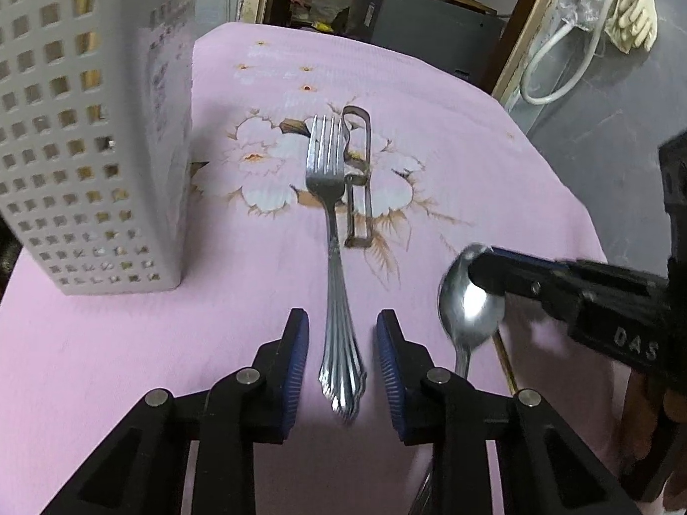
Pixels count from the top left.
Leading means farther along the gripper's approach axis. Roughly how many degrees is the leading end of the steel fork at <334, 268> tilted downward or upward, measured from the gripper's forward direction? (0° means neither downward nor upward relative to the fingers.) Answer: 37 deg upward
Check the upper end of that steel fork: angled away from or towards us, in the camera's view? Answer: away from us
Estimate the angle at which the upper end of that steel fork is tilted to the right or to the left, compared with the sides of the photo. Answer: 5 deg to the left
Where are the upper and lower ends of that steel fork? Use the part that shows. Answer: <322, 115> and <347, 421>
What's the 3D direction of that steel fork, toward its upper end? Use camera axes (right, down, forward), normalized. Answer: x=-0.09, y=-0.82, z=0.56
